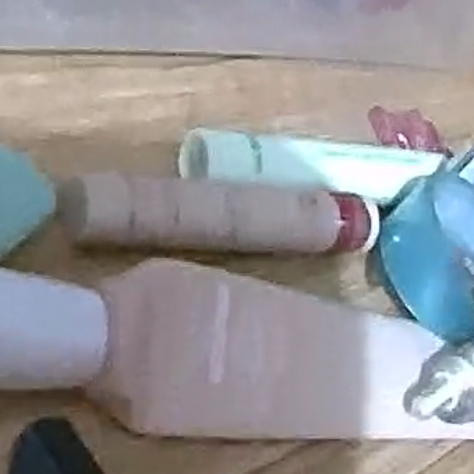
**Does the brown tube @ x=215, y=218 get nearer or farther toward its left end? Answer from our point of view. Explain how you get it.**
Ends: left x=56, y=207; right x=372, y=229
Axis, right to left (right, down, forward): [-0.82, -0.05, -0.56]
Result: Nearer

